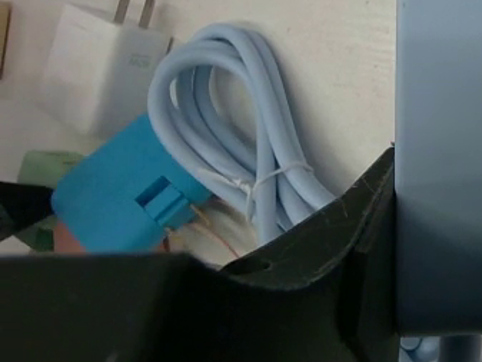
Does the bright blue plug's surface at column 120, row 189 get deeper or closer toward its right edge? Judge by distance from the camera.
closer
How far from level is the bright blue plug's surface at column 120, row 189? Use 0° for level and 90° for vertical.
21 deg
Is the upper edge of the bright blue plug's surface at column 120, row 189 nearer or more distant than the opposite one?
more distant
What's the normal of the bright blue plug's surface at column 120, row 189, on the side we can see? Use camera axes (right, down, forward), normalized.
x=-0.52, y=-0.23, z=-0.83
